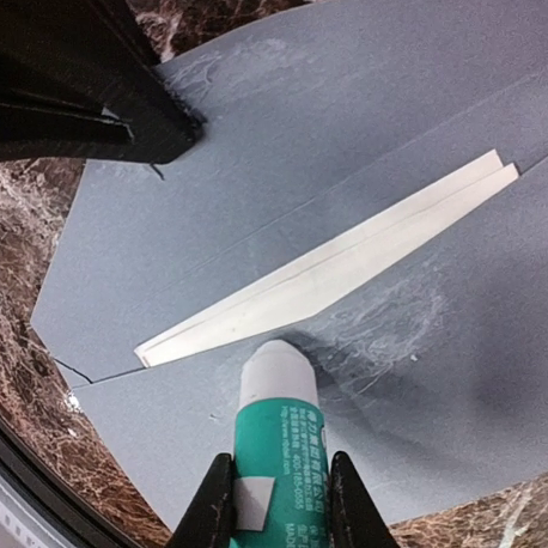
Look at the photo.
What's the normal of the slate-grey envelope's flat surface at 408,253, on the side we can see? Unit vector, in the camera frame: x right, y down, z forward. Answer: (-0.29, 0.25, -0.93)
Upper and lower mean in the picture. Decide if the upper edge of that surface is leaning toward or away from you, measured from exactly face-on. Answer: Toward
